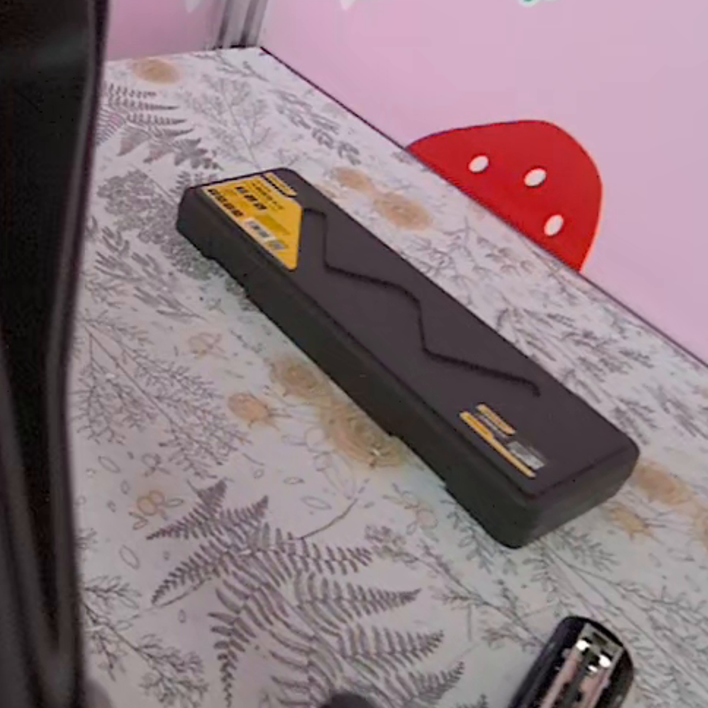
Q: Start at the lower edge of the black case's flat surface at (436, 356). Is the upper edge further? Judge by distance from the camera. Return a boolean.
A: true
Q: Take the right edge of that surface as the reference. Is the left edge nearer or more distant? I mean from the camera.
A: nearer
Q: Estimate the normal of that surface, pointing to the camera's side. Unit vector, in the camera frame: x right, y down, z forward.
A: [0.30, -0.77, -0.57]
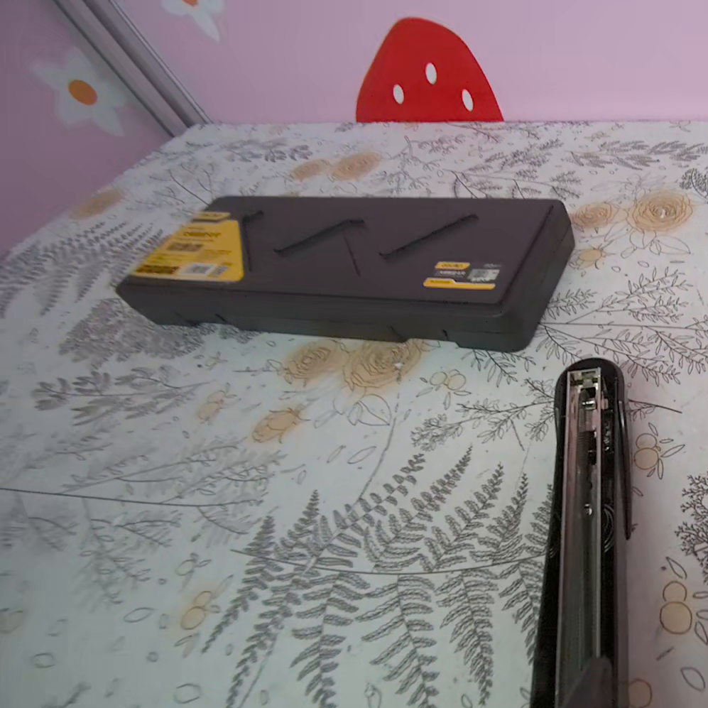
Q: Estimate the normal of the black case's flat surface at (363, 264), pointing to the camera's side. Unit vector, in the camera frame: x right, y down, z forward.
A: [-0.52, -0.66, -0.55]
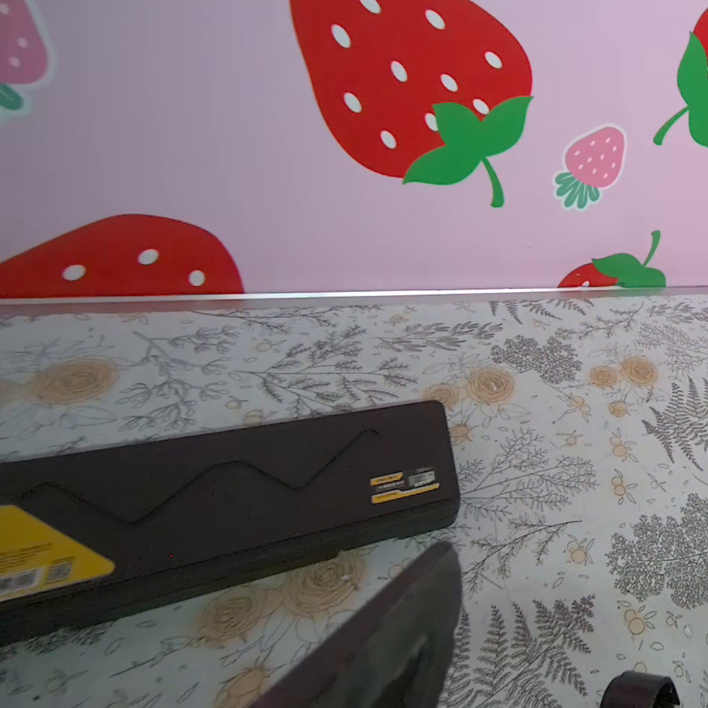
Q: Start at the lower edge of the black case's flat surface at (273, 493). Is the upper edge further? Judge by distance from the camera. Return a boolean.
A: true
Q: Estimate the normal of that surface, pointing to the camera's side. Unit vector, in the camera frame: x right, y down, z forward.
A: [-0.05, -0.70, -0.71]
